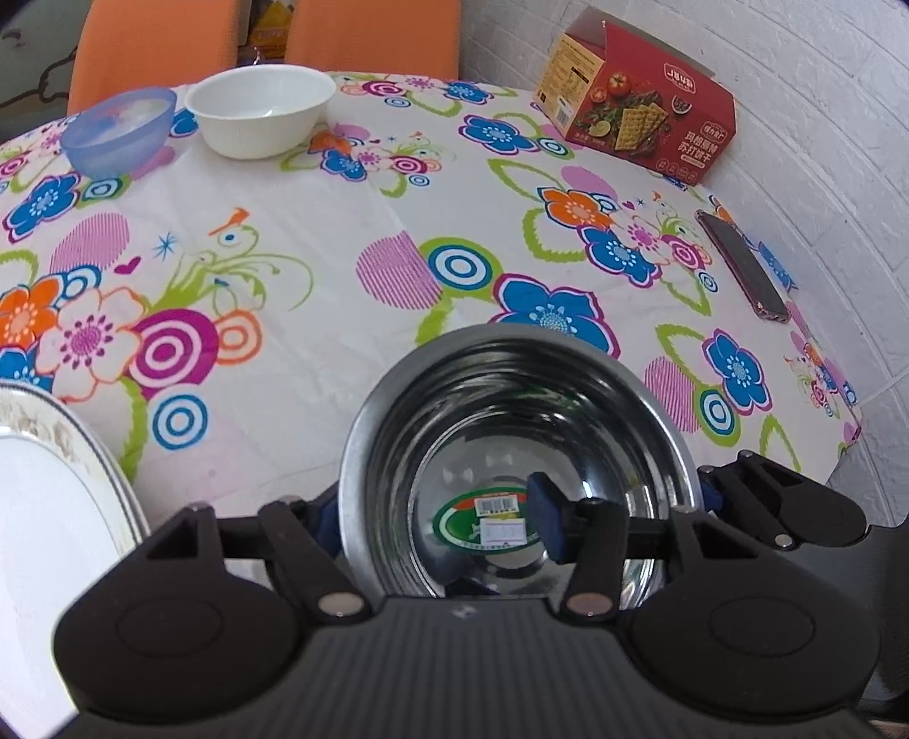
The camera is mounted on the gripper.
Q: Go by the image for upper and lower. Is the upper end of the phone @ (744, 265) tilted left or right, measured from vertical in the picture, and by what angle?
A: Left by 34 degrees.
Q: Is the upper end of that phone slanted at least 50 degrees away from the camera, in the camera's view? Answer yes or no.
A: No.
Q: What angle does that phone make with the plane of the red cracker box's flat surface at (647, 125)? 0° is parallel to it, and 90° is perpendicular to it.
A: 86 degrees.
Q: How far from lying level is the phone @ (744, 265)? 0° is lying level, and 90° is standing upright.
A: 0 degrees.
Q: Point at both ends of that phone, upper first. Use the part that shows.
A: (702, 207) and (782, 325)
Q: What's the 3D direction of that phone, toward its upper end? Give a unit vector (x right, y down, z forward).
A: [-0.22, -0.85, 0.48]
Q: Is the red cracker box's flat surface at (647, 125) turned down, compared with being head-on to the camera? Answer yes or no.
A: Yes.
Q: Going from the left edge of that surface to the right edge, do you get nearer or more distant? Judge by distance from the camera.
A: More distant.
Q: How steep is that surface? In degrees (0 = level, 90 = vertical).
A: 89 degrees.
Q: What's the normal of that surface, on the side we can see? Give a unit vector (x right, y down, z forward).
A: [0.16, 0.85, -0.51]
